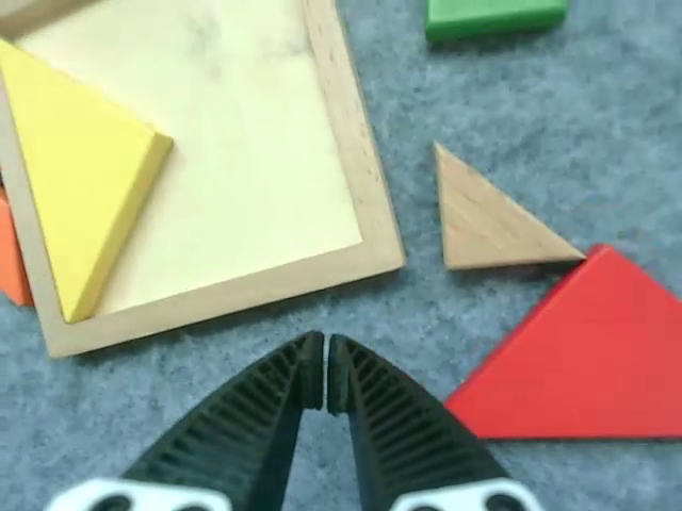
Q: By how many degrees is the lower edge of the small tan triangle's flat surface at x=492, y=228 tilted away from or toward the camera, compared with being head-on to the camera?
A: 3° toward
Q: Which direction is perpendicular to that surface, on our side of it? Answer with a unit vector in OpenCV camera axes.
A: x=-0.25, y=-0.01, z=-0.97
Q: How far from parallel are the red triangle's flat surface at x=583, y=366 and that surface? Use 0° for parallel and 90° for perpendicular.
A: 2°
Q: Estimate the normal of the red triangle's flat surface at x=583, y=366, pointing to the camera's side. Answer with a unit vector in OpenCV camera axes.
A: x=-0.24, y=0.03, z=-0.97
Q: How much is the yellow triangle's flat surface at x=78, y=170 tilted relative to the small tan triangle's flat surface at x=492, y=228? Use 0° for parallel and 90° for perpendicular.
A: 3°
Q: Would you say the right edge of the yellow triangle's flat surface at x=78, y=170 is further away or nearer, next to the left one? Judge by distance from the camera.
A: Nearer
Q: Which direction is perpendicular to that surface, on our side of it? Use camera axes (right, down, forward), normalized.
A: x=-0.27, y=0.04, z=-0.96
